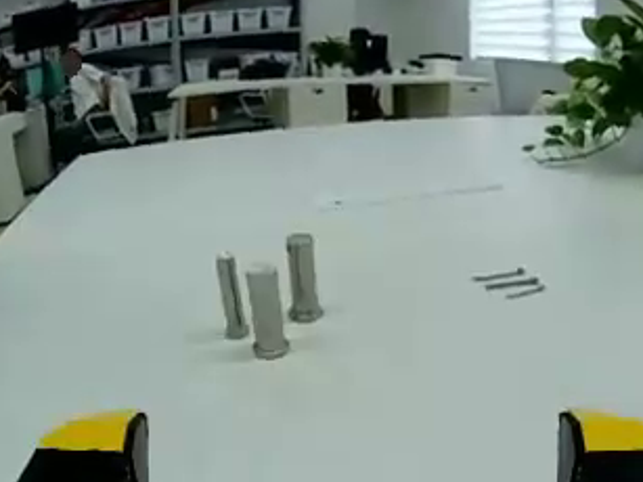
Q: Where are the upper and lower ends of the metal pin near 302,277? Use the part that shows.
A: 299,233 and 305,322
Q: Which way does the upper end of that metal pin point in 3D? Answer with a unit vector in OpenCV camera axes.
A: x=-0.04, y=-0.92, z=-0.38
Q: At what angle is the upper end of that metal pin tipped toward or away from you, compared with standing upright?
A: Away from me by 2 degrees
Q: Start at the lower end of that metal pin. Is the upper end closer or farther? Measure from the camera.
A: Closer
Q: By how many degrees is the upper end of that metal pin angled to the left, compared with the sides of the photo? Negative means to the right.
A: 4
